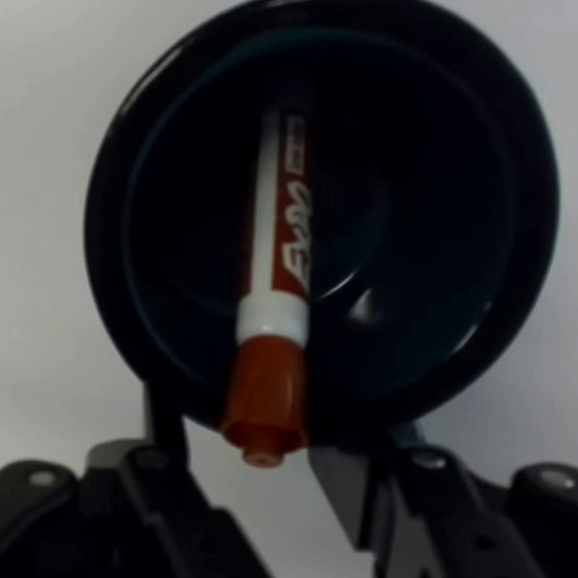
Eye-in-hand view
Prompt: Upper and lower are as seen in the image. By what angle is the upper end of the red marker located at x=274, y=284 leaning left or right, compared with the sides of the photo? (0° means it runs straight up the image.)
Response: 4 deg right

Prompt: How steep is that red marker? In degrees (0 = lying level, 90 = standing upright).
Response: 45 deg

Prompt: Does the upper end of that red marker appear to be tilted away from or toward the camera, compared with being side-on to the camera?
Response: Away

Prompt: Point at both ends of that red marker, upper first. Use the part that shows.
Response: x=289, y=92 and x=260, y=466

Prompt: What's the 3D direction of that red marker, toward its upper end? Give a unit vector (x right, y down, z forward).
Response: x=0.05, y=-0.82, z=0.57

